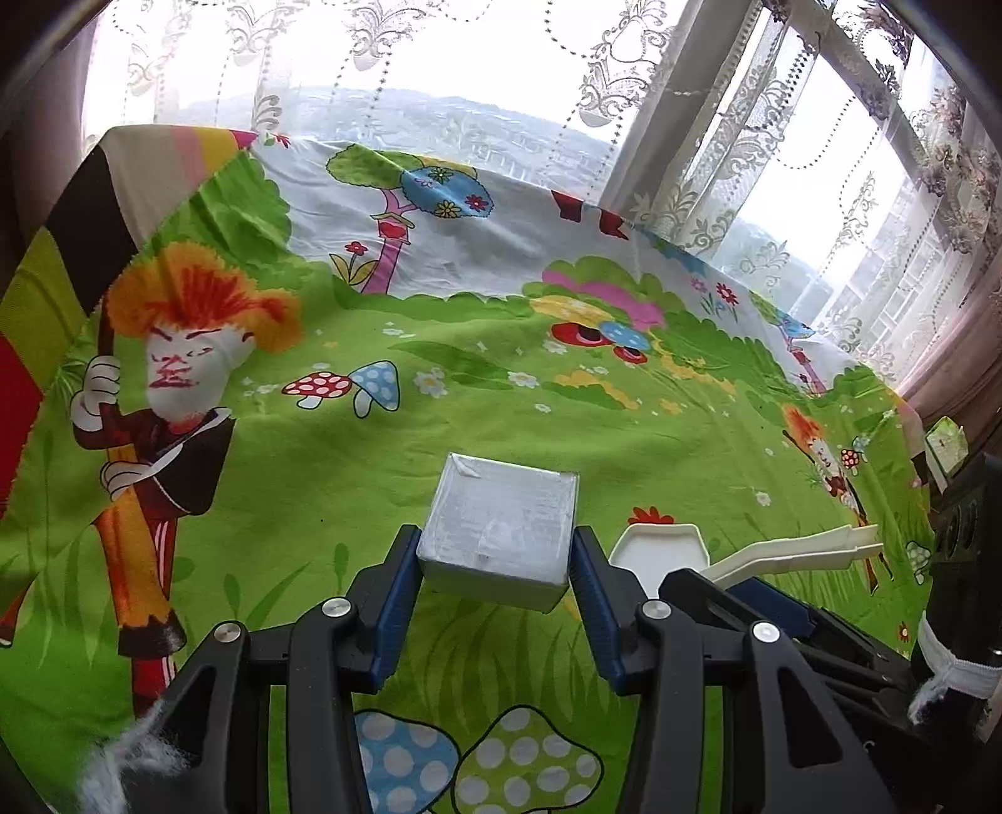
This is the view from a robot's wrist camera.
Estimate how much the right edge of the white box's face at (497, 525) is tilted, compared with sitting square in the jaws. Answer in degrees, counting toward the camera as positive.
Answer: -5
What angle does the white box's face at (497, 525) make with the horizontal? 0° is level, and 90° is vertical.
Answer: 11 degrees
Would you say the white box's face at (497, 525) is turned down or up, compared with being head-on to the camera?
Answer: Up
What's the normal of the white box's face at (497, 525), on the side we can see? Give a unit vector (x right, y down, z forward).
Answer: [0.11, -0.68, -0.73]
